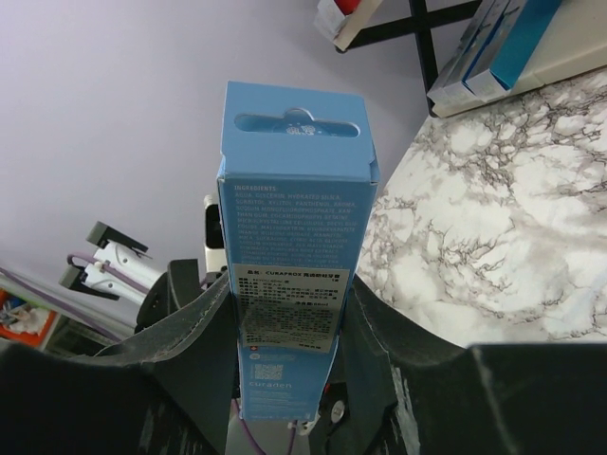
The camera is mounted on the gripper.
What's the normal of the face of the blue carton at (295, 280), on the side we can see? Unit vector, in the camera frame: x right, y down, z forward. [0.00, 0.69, -0.73]
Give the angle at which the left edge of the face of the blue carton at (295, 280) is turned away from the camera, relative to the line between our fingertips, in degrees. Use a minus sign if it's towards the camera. 0
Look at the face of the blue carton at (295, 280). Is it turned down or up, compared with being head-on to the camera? down
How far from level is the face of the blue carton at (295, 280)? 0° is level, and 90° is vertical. 79°
